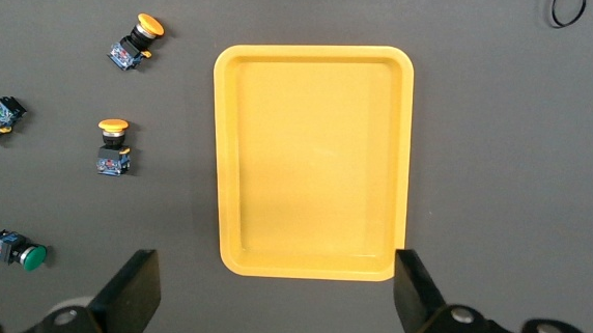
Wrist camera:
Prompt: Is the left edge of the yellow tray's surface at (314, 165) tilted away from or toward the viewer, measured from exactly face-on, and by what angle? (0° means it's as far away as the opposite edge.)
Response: Away from the viewer by 2 degrees

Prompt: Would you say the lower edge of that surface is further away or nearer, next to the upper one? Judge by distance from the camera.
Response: Further away

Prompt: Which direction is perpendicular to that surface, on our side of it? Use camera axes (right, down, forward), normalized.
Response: (-0.08, 0.29, -0.95)

